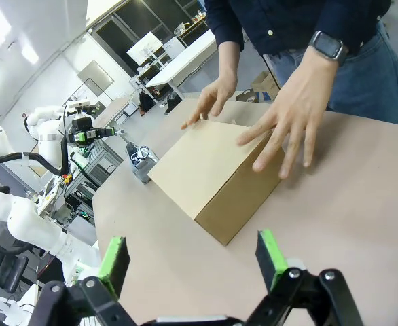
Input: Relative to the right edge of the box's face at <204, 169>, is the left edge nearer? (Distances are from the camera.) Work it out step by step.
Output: Normal (right, down, forward): [-0.58, -0.64, -0.50]
Result: No.
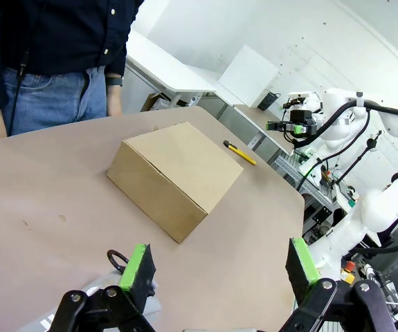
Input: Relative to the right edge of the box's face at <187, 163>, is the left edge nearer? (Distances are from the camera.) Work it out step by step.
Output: Normal (right, down, forward): [0.55, -0.70, -0.45]
Result: Yes.
